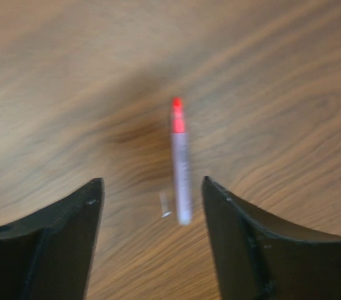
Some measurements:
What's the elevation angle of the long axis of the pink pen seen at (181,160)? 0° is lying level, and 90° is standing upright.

1 degree.

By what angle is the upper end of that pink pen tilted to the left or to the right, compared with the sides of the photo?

Left by 4 degrees.

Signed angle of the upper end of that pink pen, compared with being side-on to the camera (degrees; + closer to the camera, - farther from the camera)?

20

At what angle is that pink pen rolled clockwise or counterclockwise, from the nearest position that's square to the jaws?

CCW by 7 degrees.

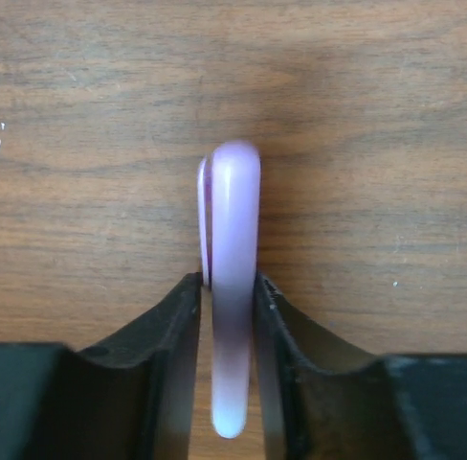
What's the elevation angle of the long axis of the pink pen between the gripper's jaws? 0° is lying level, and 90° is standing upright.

6 degrees.

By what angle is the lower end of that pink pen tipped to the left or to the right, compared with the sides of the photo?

0 degrees.

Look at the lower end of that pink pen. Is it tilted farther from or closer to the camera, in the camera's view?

Farther.

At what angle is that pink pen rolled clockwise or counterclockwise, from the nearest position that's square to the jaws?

0 degrees.

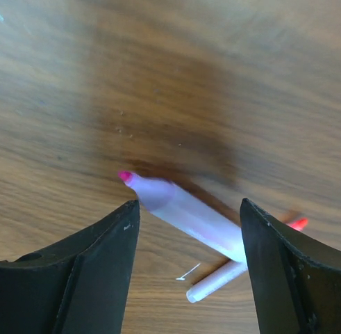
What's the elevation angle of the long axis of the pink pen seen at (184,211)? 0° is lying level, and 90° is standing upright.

2 degrees.

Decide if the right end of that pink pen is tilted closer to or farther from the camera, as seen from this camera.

Farther.

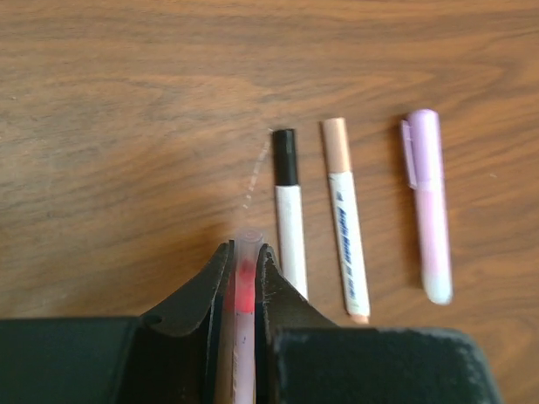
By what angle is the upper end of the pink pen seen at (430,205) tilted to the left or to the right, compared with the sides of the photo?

Left by 7 degrees.

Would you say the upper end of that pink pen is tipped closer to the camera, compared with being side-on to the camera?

Yes.

